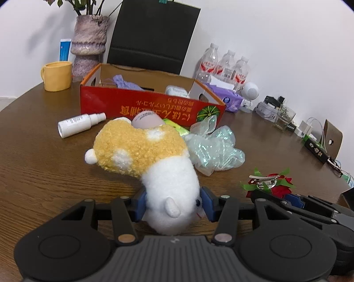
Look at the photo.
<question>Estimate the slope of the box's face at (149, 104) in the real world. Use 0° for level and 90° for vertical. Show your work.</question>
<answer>Normal (right, down, forward): (0.23, 0.63, -0.74)
Up: (0.27, -0.80, -0.53)
Result: 87°</answer>
